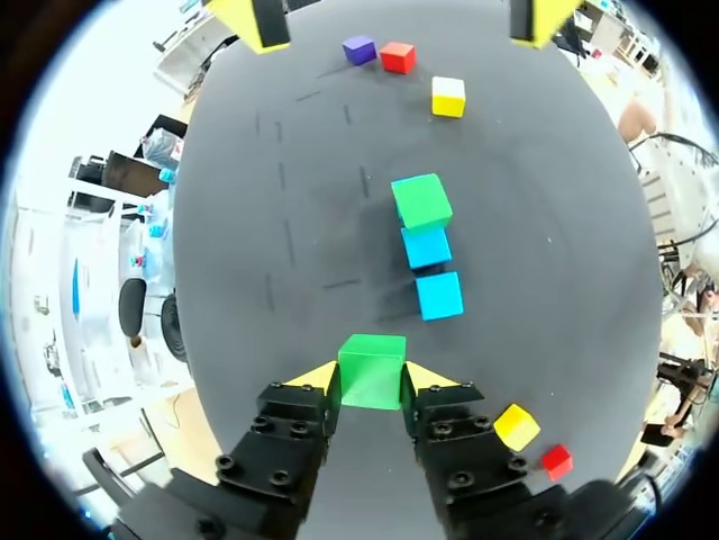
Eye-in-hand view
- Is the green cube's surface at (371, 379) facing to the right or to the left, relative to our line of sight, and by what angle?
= Left by 9 deg
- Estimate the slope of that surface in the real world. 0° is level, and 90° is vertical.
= 5 deg
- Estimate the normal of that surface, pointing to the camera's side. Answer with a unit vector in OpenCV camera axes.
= x=-0.19, y=0.03, z=-0.98
